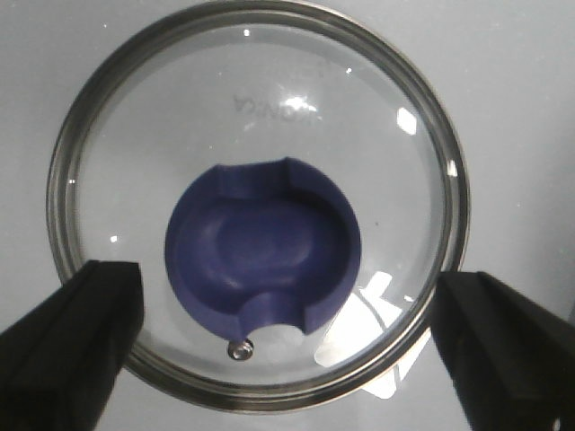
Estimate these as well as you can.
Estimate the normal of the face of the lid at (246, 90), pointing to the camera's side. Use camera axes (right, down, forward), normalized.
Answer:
[0.05, 0.19, -0.98]
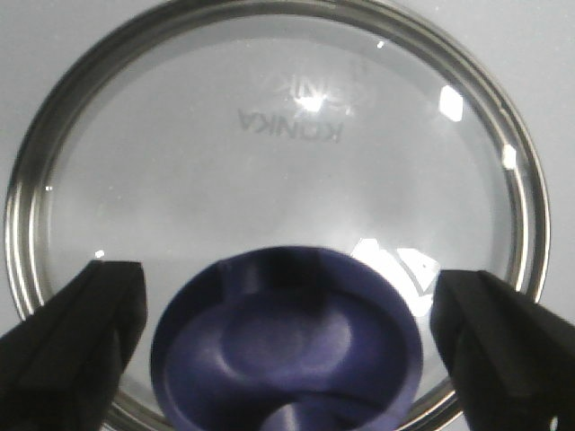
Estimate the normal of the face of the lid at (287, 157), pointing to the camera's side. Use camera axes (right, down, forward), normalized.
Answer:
[0.03, 0.33, -0.94]
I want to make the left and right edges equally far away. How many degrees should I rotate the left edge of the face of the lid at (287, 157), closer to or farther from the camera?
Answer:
turn it farther from the camera by 2 degrees
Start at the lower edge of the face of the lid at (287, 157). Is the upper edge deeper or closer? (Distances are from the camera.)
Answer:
closer
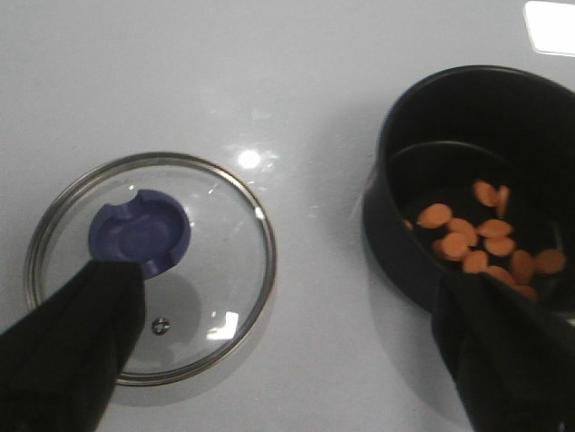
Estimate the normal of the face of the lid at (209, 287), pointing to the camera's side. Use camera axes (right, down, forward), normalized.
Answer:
[0.06, -0.39, -0.92]
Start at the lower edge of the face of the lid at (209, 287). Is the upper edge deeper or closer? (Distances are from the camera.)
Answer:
deeper
